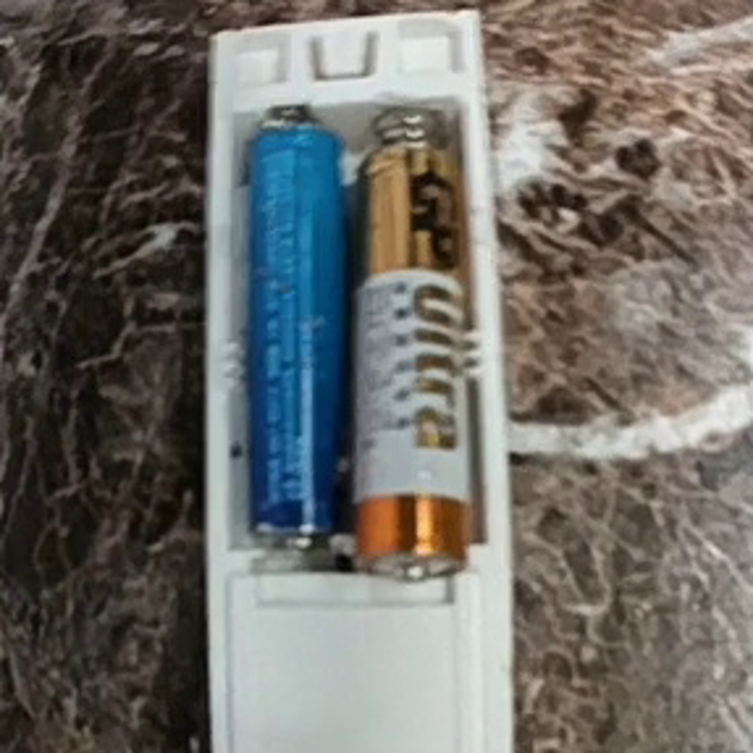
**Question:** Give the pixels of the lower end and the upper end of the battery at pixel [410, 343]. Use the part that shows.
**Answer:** [406, 578] and [411, 108]

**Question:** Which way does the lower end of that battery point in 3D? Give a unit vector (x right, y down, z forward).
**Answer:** x=-0.02, y=0.96, z=-0.30

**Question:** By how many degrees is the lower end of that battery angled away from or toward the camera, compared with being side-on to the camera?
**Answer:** Toward by 21°.

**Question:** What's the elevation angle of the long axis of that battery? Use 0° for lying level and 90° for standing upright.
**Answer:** 7°.

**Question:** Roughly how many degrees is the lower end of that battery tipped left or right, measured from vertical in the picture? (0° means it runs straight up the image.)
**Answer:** Left by 1°.

